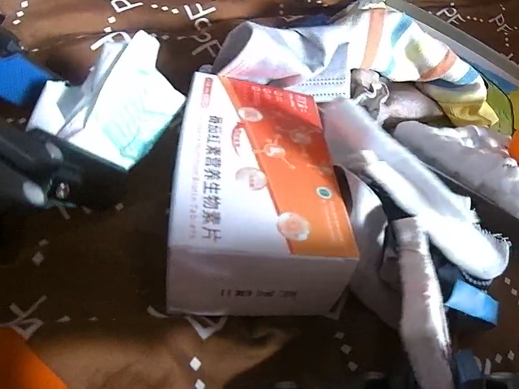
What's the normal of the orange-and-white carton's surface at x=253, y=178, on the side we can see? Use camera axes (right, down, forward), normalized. [0.24, -0.70, -0.68]
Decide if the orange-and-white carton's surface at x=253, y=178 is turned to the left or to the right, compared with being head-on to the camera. To the right
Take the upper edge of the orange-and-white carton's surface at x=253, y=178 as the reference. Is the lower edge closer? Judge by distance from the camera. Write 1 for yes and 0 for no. 1
